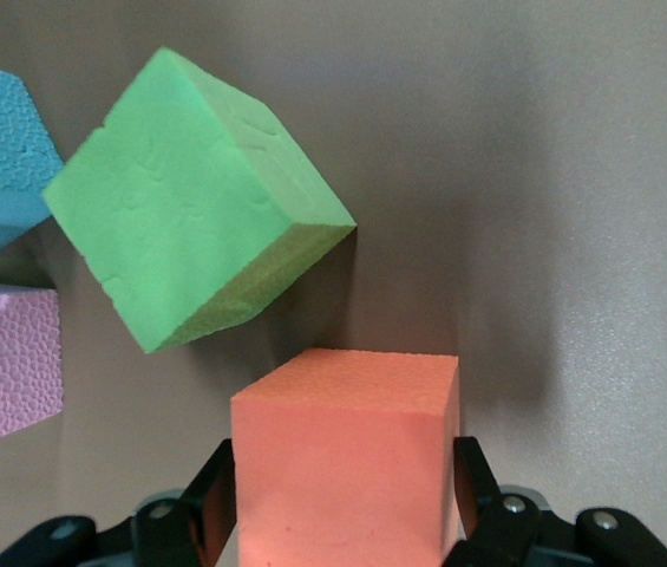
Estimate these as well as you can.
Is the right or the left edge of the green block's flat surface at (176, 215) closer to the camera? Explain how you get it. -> Normal (right, down, forward): x=-0.32, y=0.08, z=-0.94
Result: Right
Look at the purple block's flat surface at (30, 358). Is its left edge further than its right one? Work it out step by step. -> Normal (right, down, forward): x=0.92, y=0.06, z=-0.38
Result: No
